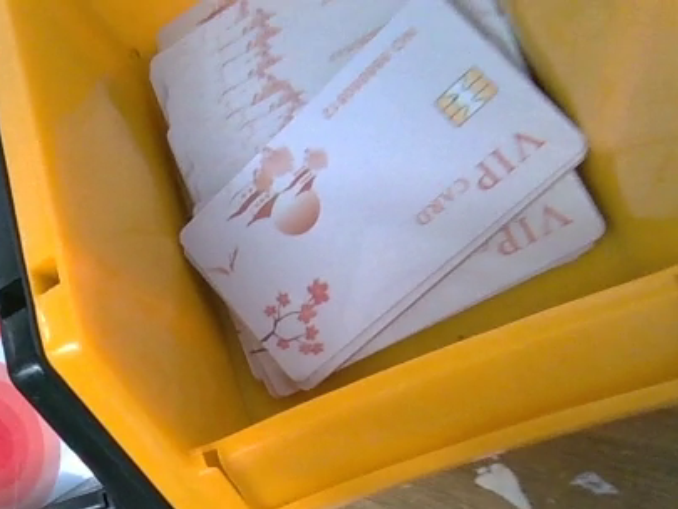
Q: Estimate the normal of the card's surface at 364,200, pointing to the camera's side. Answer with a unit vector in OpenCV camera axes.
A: [-0.17, -0.12, -0.98]
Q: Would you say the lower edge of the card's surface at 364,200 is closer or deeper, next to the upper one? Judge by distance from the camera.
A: Closer
